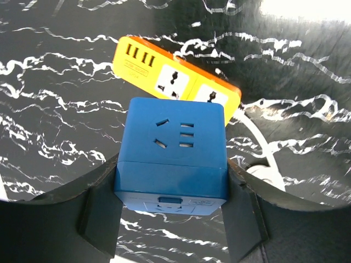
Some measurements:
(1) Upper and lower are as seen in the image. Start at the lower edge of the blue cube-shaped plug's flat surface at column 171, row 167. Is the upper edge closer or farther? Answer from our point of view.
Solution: farther
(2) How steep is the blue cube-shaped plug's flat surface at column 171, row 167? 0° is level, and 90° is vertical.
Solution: 51 deg
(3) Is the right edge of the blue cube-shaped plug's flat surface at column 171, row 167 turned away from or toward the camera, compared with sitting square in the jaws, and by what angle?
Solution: 1 deg away
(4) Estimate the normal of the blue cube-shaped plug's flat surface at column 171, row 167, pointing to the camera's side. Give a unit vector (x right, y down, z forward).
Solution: x=0.02, y=-0.45, z=-0.90
